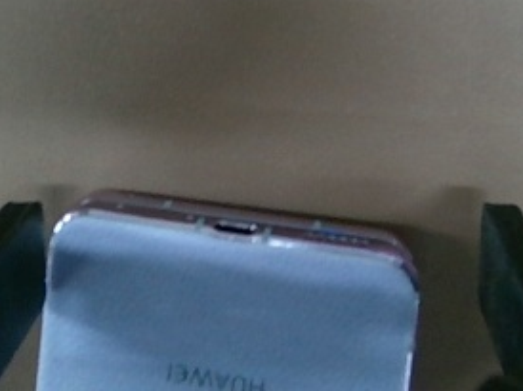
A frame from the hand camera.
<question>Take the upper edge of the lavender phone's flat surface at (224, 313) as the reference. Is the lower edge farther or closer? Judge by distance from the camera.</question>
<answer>farther</answer>
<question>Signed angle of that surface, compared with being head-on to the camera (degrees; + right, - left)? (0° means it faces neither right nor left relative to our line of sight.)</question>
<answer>-11</answer>
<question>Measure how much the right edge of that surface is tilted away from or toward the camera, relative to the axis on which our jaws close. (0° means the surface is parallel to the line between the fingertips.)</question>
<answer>3 degrees toward</answer>
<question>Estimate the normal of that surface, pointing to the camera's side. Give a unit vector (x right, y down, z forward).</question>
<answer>(-0.12, 0.37, -0.92)</answer>
